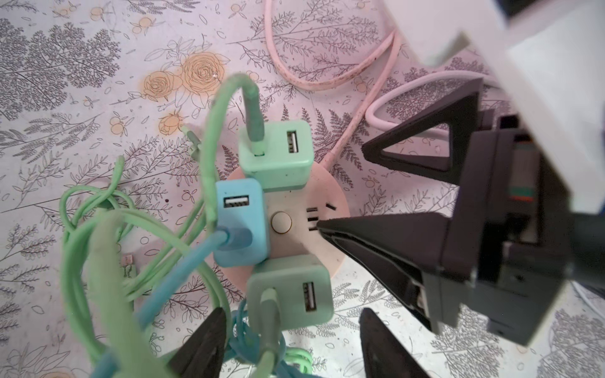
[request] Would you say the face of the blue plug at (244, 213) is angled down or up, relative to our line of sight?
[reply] up
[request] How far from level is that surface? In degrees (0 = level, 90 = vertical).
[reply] 8°
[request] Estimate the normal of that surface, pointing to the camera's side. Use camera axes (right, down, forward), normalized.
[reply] [0.23, -0.25, -0.94]
